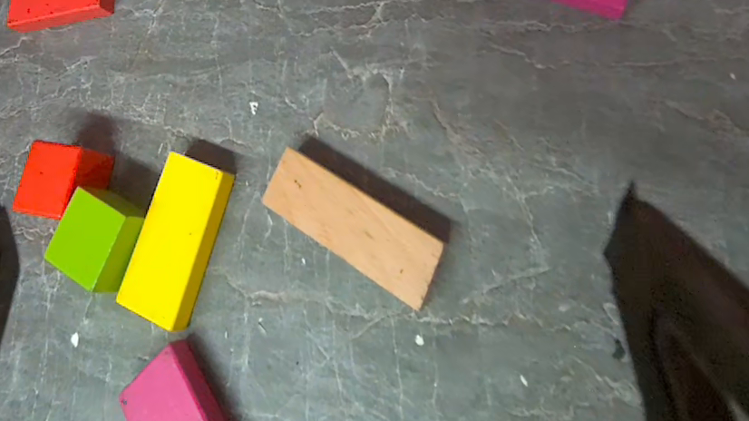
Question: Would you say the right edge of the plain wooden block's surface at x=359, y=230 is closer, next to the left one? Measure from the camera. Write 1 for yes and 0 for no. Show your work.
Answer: Normal (right, down, forward): (-0.20, -0.05, -0.98)
Result: 1

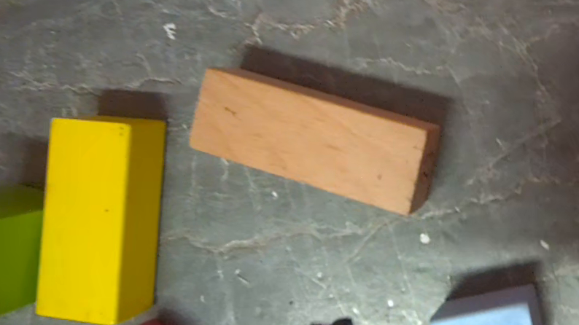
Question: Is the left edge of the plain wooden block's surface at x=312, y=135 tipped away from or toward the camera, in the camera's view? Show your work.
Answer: Normal (right, down, forward): (-0.55, 0.13, -0.83)
Result: Away.

